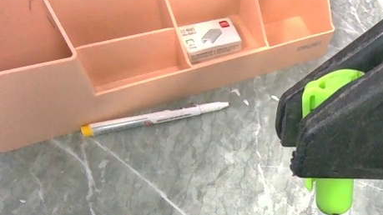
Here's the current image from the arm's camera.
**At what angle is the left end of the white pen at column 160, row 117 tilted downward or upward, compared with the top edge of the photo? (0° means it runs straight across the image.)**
10 degrees down

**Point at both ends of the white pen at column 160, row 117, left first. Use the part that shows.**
column 81, row 131 and column 229, row 104

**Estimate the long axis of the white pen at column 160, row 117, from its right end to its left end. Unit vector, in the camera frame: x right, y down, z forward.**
[-0.97, 0.22, -0.11]

